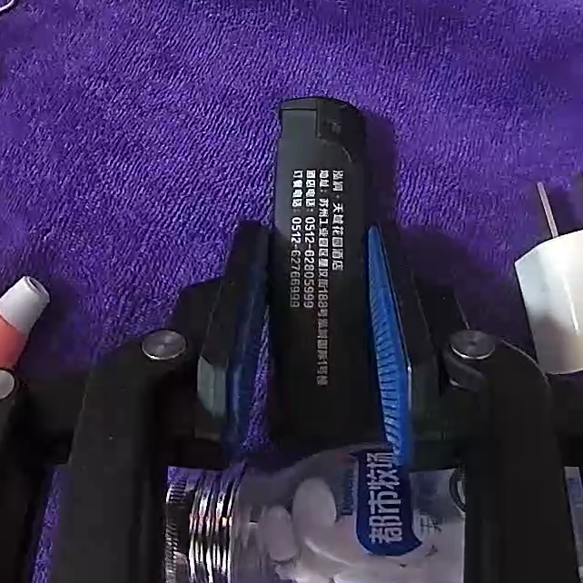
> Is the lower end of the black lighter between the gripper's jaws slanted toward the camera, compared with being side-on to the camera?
Yes.
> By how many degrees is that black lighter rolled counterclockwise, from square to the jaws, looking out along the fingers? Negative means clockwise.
1
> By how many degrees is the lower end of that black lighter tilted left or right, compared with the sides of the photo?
1° right.
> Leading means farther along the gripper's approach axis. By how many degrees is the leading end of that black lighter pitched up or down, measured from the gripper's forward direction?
47° up.
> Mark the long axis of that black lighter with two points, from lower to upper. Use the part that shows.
(326, 453) and (319, 97)
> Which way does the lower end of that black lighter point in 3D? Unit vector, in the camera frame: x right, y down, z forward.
[0.00, 0.99, -0.15]
